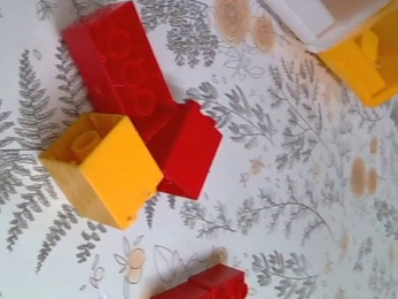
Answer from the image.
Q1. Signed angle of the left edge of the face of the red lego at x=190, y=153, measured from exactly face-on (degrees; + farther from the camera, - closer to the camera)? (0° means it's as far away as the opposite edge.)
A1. -50

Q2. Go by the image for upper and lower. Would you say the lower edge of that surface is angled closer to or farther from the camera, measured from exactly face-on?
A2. farther

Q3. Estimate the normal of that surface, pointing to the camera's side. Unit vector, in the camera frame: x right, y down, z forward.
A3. (0.77, 0.09, -0.63)

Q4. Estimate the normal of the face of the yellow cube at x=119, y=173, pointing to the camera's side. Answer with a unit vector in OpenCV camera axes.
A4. (0.77, 0.09, -0.64)

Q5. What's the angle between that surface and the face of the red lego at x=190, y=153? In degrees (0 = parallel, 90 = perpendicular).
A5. 0 degrees

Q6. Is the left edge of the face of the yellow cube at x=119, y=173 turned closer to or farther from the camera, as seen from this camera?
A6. closer

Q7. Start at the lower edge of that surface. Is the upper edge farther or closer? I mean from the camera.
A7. closer

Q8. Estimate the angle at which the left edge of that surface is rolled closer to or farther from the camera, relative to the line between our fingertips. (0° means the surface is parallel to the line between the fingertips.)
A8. 48 degrees closer

